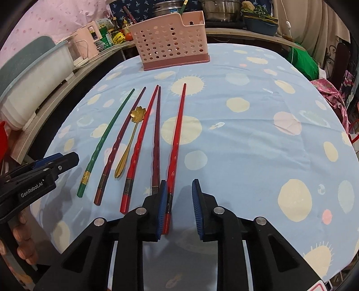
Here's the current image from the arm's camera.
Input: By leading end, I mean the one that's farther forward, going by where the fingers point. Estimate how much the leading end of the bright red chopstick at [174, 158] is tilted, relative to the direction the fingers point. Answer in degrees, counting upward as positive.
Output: 41
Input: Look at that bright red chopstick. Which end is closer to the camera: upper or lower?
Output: Lower
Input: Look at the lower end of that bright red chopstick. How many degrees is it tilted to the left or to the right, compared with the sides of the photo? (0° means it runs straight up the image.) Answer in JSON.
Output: {"direction": "left", "degrees": 7}
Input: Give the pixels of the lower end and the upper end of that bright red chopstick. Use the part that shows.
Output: [165, 234] and [184, 83]
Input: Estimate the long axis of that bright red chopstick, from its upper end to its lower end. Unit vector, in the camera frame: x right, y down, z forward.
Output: [-0.09, 0.81, -0.58]
